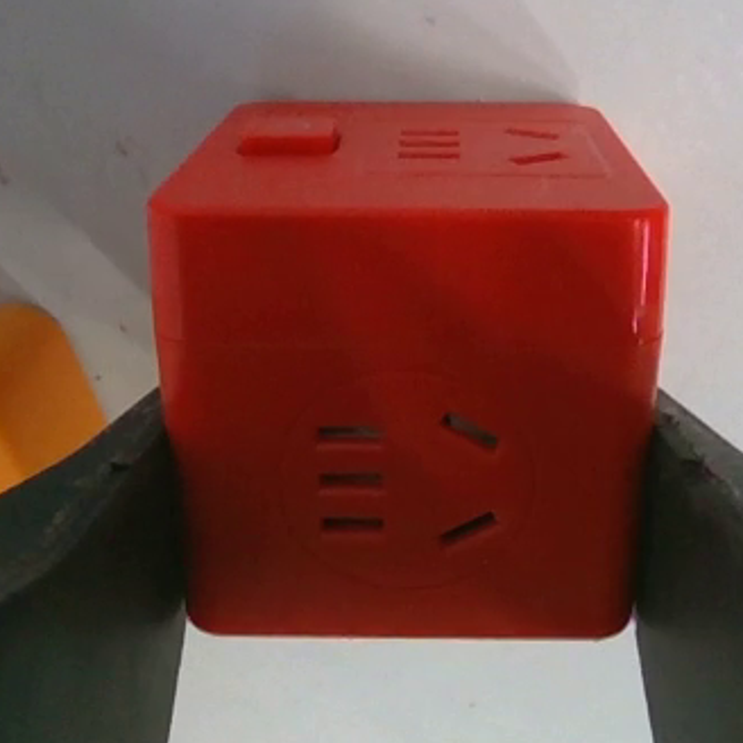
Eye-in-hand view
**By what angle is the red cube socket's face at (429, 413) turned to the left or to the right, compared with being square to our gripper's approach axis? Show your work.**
Normal (right, down, forward): [-0.05, 0.42, -0.91]
Fingers: [0.03, -0.82, 0.57]
Result: 0 degrees.

